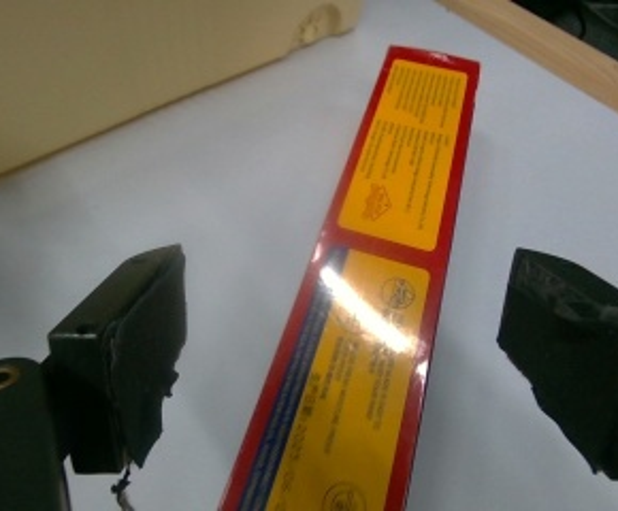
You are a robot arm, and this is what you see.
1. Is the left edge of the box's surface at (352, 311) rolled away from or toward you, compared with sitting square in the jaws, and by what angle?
Toward by 1 degree.
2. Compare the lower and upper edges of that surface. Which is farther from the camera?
Upper.
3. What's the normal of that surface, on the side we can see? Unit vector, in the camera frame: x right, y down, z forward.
x=0.04, y=-0.55, z=-0.84
